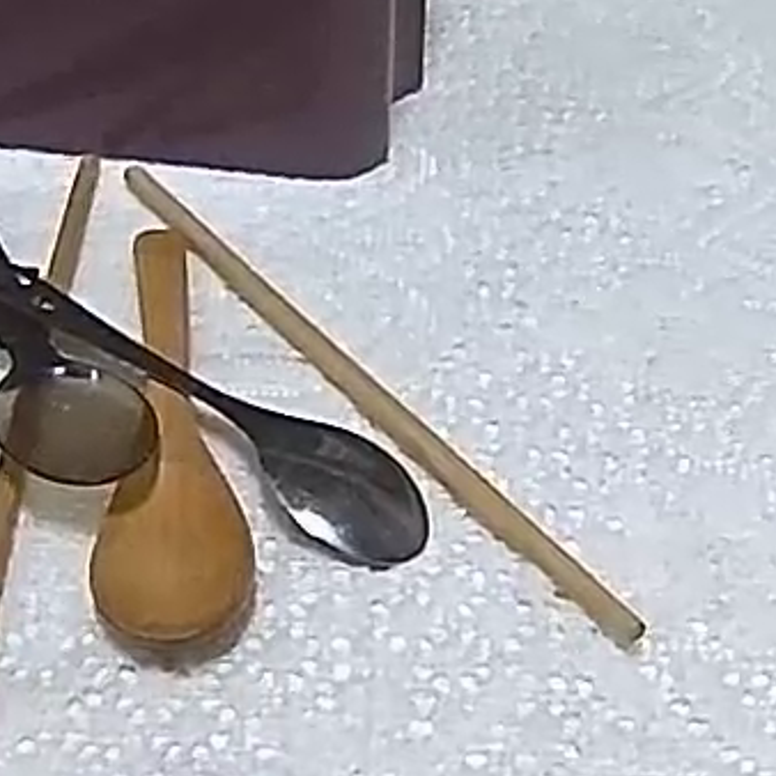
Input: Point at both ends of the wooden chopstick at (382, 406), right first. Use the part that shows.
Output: (640, 640) and (125, 171)
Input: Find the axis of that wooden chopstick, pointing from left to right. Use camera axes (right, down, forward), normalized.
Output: x=0.56, y=0.50, z=-0.66
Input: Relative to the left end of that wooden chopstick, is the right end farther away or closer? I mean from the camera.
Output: closer
